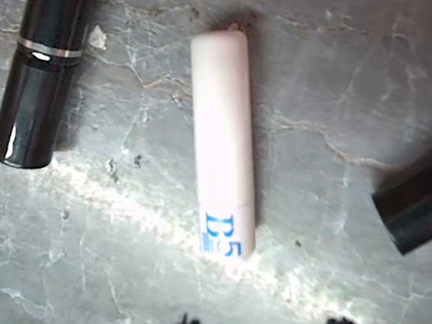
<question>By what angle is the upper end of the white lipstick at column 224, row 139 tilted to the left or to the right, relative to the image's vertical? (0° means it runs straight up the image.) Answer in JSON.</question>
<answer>{"direction": "left", "degrees": 3}</answer>
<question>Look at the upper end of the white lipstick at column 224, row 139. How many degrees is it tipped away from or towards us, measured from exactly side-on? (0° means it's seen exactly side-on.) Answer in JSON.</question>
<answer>{"direction": "towards", "degrees": 6}</answer>
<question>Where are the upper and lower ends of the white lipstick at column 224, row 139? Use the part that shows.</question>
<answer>column 218, row 25 and column 230, row 260</answer>
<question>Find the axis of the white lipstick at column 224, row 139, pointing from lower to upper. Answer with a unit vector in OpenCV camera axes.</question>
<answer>(-0.06, -0.99, -0.14)</answer>
